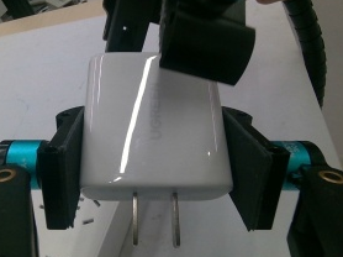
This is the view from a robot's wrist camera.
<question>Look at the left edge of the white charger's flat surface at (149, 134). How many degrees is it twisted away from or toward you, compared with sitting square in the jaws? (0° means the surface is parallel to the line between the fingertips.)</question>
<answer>2° away from me</answer>
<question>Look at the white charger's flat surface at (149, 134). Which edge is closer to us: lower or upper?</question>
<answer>the lower edge</answer>
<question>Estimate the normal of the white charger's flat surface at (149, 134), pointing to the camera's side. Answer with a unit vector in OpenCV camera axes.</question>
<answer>(0.11, -0.40, -0.91)</answer>
